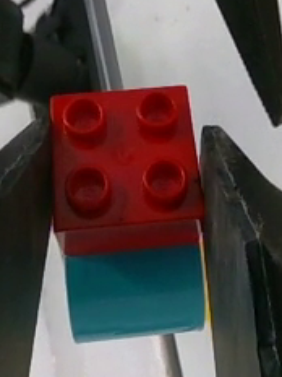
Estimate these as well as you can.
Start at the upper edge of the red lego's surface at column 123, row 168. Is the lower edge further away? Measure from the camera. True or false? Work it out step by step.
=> Normal (right, down, forward): (-0.03, -0.41, -0.91)
Result: False.
